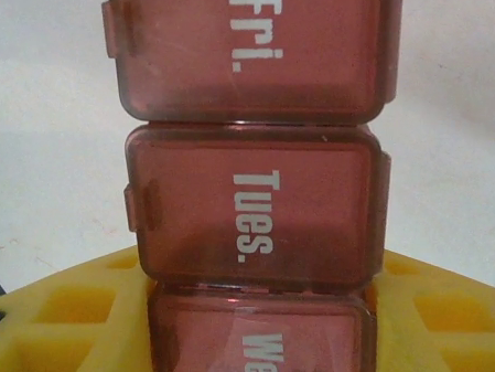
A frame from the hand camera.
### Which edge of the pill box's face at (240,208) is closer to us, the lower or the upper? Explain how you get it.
Normal (right, down, forward): [-0.17, 0.37, -0.91]
Result: the upper edge

